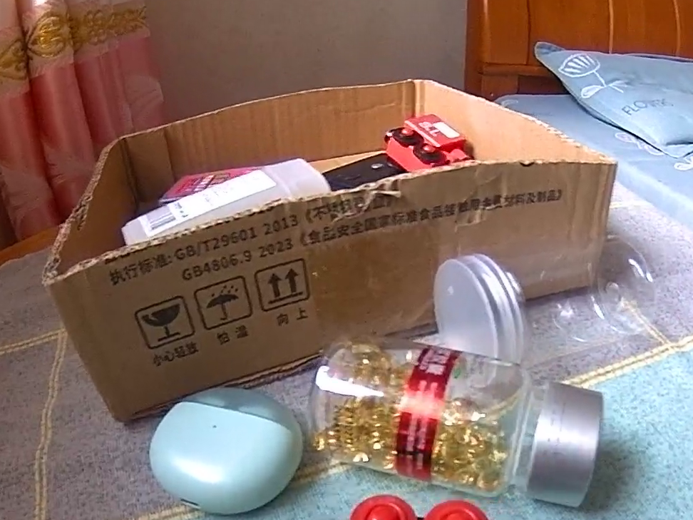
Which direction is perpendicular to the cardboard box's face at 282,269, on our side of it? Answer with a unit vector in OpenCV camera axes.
(0.31, 0.44, -0.84)
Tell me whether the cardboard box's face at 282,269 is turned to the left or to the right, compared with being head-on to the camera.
right
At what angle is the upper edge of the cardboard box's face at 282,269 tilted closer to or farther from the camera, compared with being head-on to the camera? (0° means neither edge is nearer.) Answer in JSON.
{"direction": "closer", "degrees": 27}
